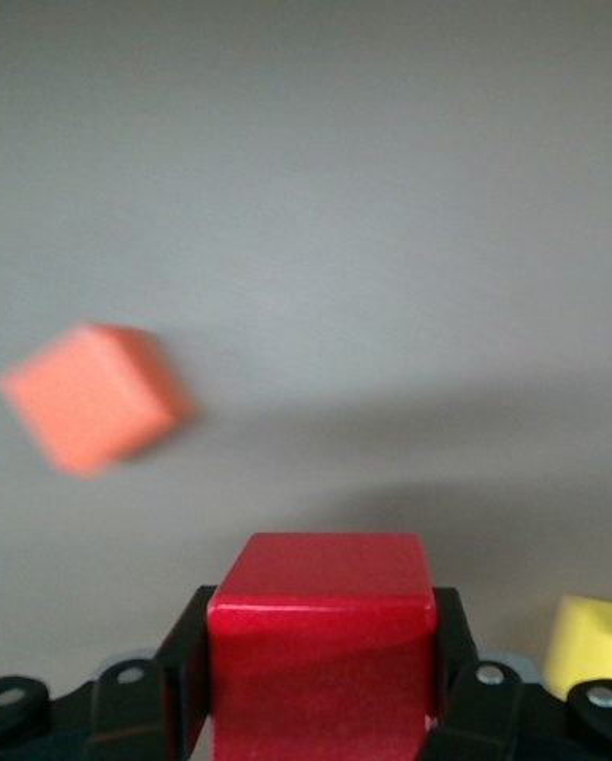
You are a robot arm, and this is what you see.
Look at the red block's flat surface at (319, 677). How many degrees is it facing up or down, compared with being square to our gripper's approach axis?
4° down.
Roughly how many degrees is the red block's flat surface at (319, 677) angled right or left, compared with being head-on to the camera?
6° left.
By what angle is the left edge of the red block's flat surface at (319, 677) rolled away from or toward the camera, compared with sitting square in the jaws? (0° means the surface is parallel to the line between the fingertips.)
1° away.
